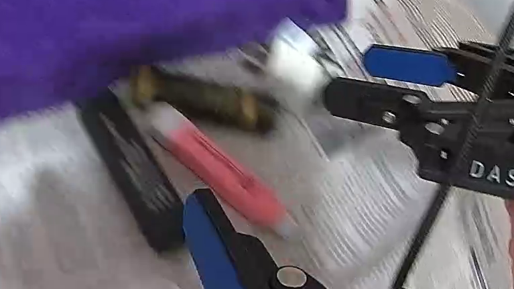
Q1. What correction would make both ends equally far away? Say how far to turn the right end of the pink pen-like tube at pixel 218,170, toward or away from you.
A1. Turn it toward me by 2 degrees

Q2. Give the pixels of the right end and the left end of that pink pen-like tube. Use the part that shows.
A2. 287,231 and 147,109

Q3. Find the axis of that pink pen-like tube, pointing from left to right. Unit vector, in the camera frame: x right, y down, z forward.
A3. (0.77, 0.64, 0.06)

